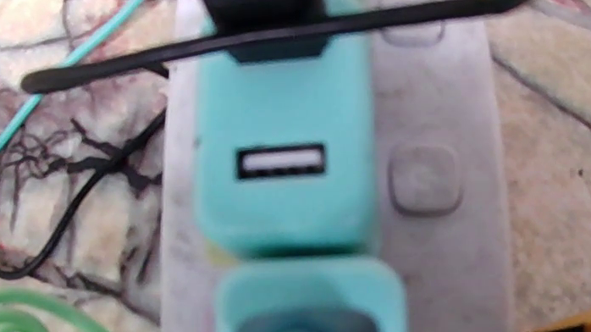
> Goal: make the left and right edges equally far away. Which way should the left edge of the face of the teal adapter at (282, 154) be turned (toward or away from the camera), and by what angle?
Turn it 9 degrees toward the camera
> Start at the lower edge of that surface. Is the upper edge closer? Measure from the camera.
Nope
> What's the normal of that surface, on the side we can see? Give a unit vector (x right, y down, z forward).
x=-0.13, y=-0.27, z=-0.95
